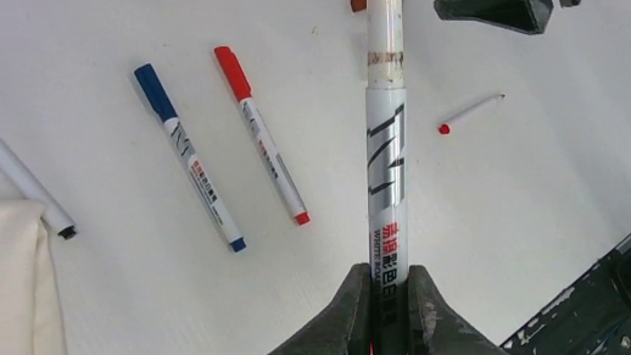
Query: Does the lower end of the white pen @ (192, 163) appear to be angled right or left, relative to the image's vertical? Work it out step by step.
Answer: Ends: lower (239, 251); upper (140, 67)
Result: right
